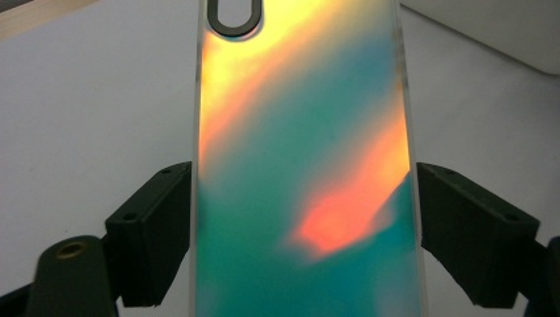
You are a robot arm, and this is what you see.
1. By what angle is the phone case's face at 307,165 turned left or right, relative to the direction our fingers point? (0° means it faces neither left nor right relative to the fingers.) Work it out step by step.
Normal (right, down, forward): (0.06, -0.15, -0.99)
Fingers: (0.00, -0.30, 0.95)
Result: Right by 4°.
